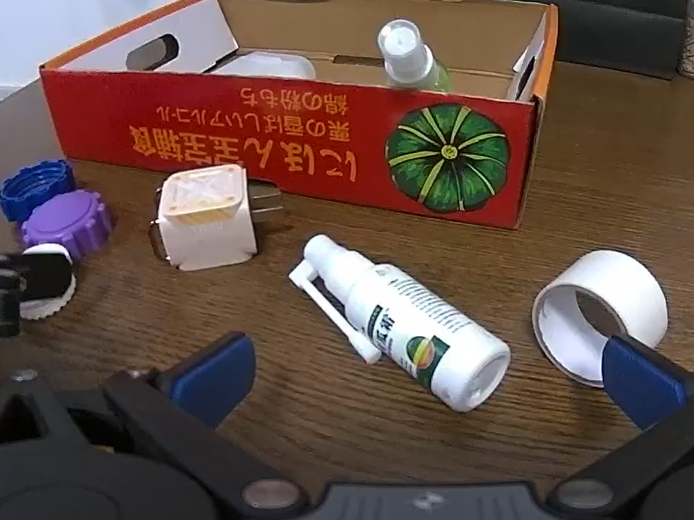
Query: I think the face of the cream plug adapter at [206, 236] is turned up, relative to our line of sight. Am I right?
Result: no
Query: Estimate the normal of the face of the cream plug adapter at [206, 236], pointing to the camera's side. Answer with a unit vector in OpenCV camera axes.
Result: [0.19, 0.59, -0.78]
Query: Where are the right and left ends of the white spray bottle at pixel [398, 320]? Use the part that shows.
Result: [496, 389] and [302, 249]
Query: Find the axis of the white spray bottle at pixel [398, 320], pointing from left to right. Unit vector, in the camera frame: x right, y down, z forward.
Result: [0.58, 0.40, -0.71]
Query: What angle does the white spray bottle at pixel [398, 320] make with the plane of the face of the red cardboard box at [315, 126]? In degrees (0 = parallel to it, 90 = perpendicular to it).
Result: 33 deg
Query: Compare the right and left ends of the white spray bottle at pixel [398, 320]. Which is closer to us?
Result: right
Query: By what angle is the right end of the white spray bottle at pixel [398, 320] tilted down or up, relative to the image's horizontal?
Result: 36 deg down
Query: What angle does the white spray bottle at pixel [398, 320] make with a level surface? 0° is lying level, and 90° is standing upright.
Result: 6 deg
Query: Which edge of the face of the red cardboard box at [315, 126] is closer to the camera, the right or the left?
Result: right
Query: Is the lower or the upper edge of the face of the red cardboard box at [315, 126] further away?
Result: lower
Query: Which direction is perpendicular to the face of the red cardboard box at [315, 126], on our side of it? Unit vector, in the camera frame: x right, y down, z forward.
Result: [-0.35, 0.66, -0.67]
